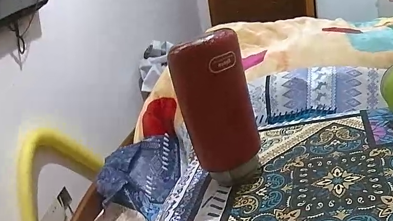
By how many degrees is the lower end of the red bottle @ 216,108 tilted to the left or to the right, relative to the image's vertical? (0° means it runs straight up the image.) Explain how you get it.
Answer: Ends: lower 236,182; upper 203,33
Result: Right by 12°
